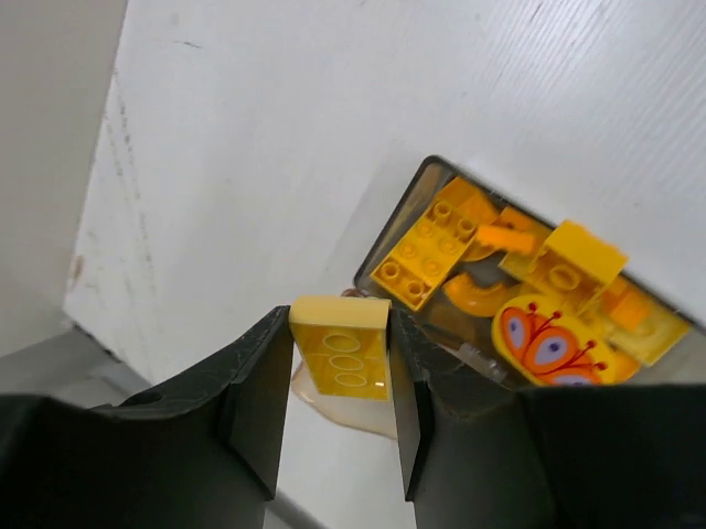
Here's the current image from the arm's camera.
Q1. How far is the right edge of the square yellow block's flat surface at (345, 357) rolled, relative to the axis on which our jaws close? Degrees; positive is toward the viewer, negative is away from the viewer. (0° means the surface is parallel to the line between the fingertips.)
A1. 7

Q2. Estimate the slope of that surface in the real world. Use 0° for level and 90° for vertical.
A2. 40°

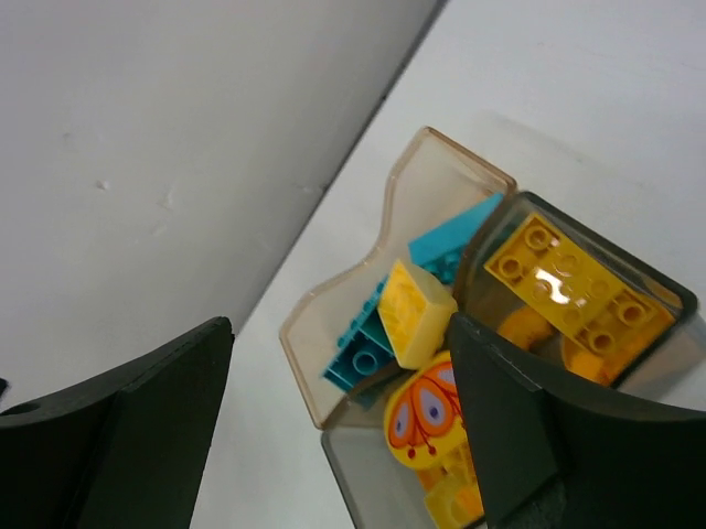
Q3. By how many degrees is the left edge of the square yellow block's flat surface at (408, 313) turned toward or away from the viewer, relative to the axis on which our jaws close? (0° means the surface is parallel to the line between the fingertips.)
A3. 66° away

